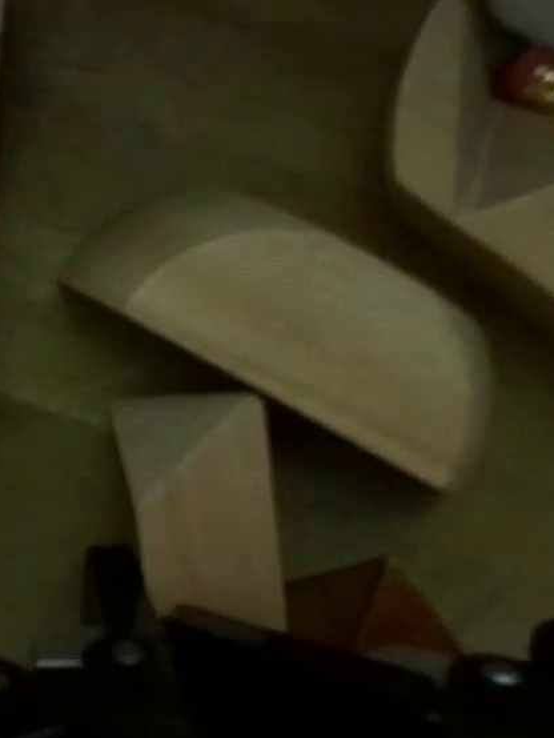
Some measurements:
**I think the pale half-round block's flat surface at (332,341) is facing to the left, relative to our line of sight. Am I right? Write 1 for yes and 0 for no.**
0

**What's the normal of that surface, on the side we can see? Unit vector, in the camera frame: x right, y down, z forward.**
[0.29, -0.05, -0.96]

